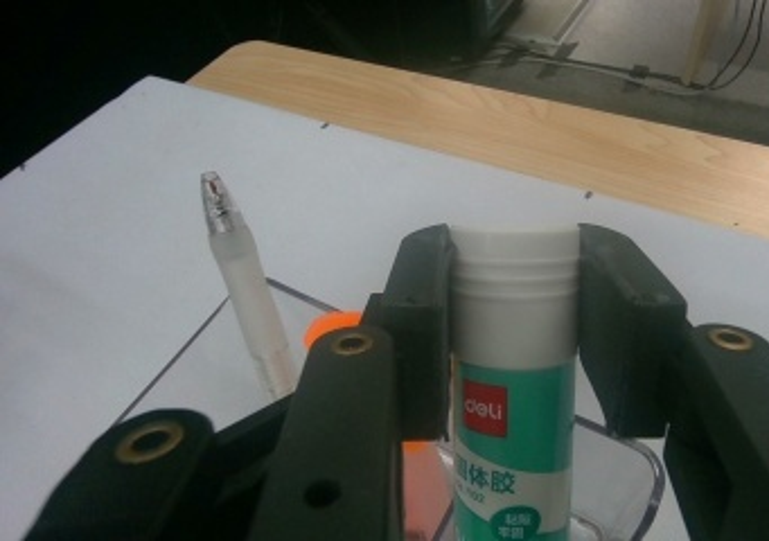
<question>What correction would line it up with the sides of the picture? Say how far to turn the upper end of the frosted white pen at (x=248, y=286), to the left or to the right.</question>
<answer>Turn it to the right by 20 degrees.</answer>
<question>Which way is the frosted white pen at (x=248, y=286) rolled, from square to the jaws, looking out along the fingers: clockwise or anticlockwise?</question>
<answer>Anticlockwise.</answer>
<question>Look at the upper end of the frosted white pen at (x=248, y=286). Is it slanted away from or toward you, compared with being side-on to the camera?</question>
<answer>Toward me.</answer>
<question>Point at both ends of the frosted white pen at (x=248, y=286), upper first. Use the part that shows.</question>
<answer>(x=208, y=172) and (x=286, y=394)</answer>
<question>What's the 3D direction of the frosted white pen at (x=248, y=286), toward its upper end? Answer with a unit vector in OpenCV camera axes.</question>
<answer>[-0.21, -0.91, -0.35]</answer>
